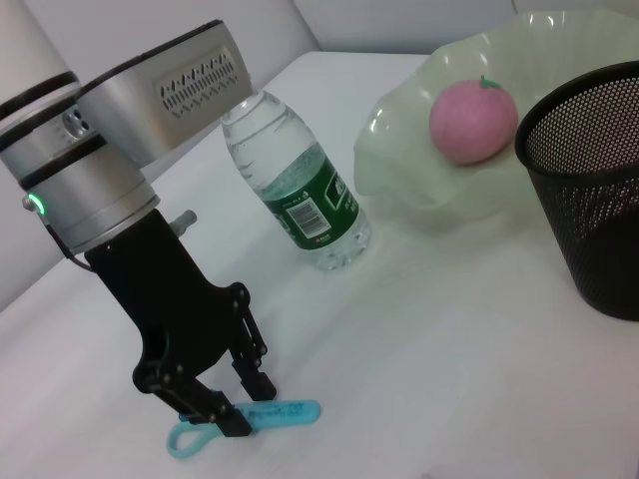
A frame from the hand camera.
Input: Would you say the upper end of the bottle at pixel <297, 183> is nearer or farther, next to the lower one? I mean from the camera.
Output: Nearer
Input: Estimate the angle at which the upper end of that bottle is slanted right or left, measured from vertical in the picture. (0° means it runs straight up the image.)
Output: 36 deg left
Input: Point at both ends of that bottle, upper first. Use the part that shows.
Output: <239, 103> and <353, 260>
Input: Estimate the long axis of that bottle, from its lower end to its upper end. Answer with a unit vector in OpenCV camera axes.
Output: [-0.54, -0.73, -0.42]
